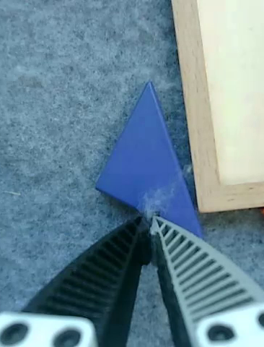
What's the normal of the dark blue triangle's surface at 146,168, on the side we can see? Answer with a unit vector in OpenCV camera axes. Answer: x=-0.16, y=-0.08, z=-0.98
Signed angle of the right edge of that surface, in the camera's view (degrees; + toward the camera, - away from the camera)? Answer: 7
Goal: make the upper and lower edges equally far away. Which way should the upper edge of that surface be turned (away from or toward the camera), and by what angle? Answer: Turn it toward the camera by 6°.
